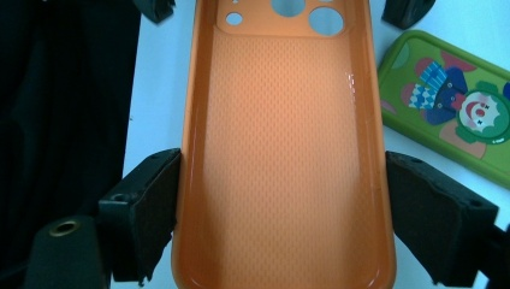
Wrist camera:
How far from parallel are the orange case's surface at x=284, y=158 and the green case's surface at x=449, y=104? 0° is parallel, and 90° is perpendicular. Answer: 2 deg
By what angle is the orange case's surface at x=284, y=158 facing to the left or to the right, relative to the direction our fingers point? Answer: 0 deg
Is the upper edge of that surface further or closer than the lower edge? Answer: further
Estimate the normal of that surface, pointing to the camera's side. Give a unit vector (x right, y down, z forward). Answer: x=0.02, y=-0.24, z=-0.97
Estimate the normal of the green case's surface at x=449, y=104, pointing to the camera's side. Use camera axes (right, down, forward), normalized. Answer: x=-0.02, y=-0.23, z=-0.97
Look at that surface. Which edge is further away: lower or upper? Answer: the upper edge
